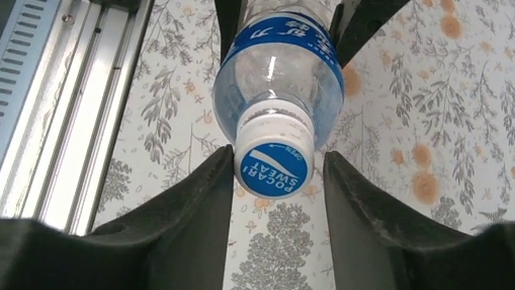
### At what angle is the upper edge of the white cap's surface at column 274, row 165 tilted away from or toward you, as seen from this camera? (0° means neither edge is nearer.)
Toward me by 33°.

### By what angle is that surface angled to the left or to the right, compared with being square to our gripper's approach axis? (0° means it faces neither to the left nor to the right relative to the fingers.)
To the right by 3°.

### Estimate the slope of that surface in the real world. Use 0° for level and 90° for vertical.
46°.

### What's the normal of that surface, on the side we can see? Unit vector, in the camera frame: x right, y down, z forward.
x=-0.02, y=0.51, z=-0.86

